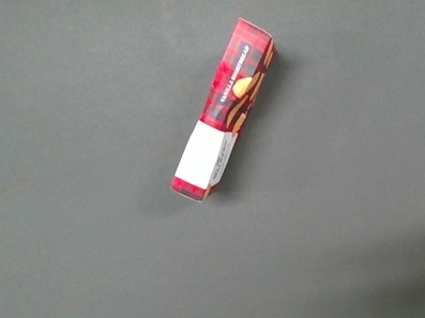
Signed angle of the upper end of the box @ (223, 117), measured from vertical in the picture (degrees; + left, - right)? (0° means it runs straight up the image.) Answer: -22
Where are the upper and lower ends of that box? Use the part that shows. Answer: (260, 28) and (190, 197)
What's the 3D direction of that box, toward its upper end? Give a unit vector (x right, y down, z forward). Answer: x=0.39, y=-0.91, z=-0.12
